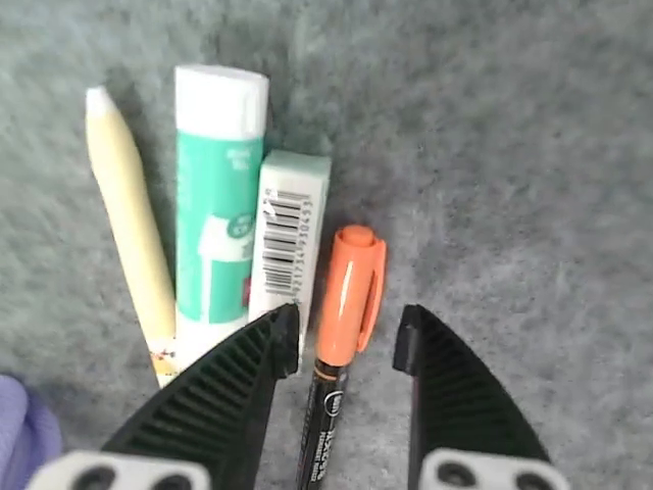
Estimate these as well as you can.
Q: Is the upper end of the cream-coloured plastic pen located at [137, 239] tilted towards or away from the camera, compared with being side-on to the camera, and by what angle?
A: Towards by 19°.
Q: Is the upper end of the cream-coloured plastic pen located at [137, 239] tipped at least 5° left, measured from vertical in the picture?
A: Yes.
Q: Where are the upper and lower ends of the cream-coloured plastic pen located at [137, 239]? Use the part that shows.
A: [98, 87] and [172, 382]
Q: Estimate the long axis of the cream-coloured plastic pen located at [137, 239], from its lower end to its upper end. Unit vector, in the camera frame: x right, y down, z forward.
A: [-0.08, -0.93, -0.37]
